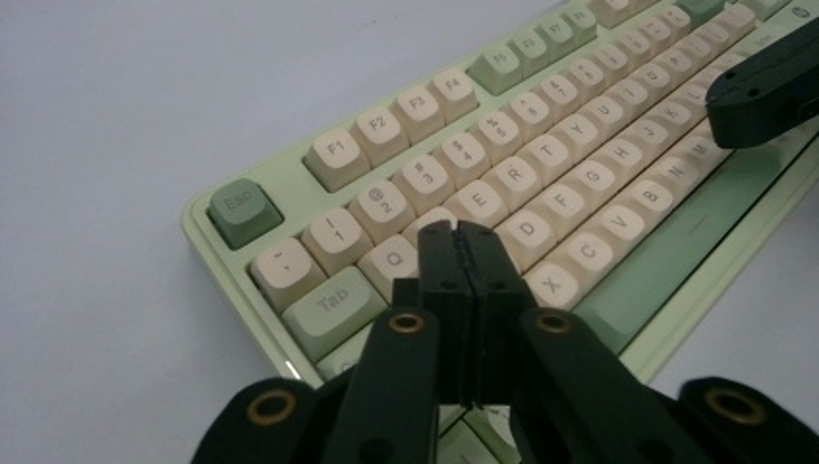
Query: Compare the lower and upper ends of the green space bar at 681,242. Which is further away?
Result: Upper.
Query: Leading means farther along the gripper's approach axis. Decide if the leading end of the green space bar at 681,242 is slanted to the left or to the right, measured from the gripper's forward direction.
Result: Right.
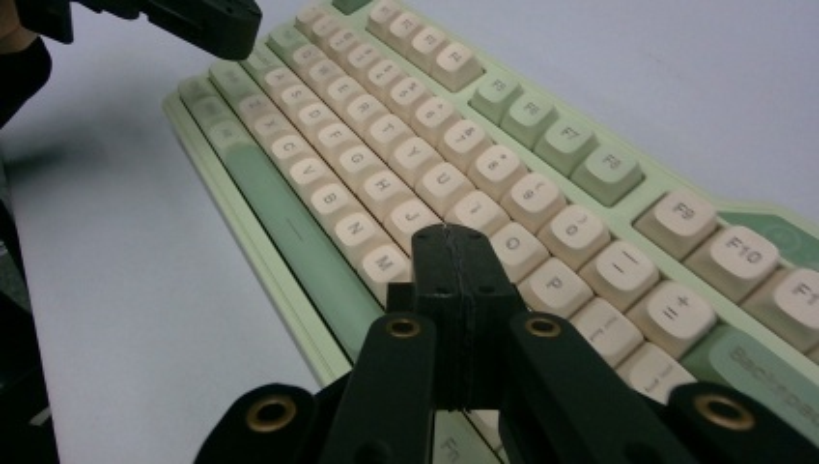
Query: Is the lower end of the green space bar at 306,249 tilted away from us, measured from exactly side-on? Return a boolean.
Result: False
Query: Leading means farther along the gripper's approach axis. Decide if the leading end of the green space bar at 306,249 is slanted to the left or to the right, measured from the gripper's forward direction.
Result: Left.
